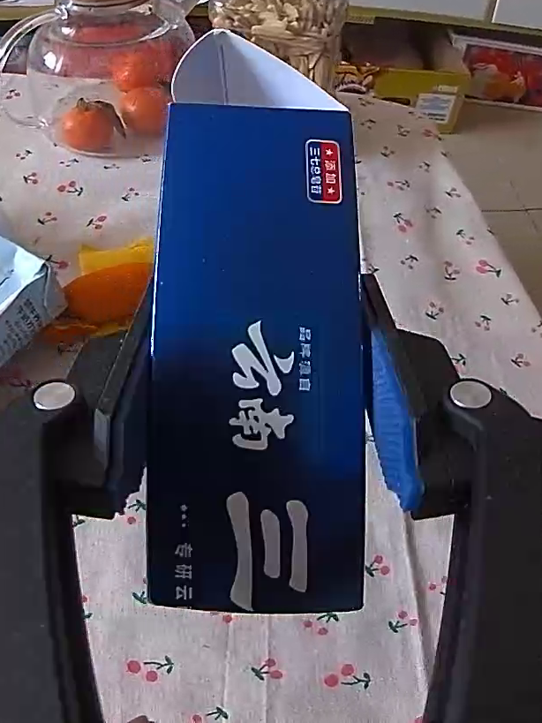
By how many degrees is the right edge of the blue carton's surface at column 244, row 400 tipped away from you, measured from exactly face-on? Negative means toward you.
3
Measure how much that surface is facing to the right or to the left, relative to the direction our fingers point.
5° right.
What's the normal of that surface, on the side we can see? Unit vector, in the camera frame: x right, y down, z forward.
[0.09, -0.05, -0.99]
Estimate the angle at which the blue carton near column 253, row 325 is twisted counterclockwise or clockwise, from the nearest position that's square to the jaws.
0°.
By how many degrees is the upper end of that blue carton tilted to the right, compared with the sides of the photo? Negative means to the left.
0
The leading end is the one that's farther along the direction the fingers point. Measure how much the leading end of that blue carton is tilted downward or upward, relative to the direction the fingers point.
51° up.
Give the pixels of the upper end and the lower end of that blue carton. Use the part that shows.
column 257, row 31 and column 252, row 613
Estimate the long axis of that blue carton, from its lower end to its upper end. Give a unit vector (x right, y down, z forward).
[0.00, -1.00, 0.04]
